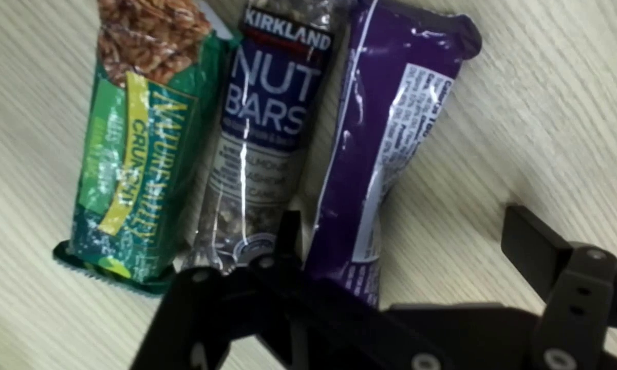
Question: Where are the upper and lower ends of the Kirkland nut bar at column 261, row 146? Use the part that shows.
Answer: column 293, row 13 and column 229, row 274

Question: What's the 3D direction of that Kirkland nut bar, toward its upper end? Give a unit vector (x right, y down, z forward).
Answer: x=0.27, y=-0.90, z=-0.35

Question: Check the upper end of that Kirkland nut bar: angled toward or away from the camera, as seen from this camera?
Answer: toward

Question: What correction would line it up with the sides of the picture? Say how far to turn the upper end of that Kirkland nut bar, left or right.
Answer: turn it left by 14 degrees

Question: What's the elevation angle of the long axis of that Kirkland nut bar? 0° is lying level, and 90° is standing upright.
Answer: 1 degree

